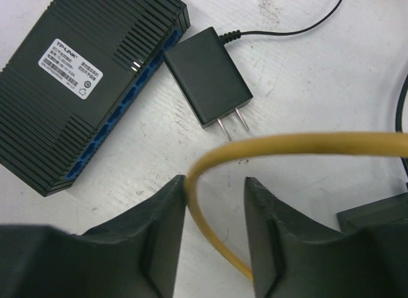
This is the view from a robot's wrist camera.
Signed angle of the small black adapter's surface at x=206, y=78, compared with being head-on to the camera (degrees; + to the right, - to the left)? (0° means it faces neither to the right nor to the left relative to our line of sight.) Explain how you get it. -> Normal (right, down, forward): [-0.06, 0.01, -1.00]
Result: -3
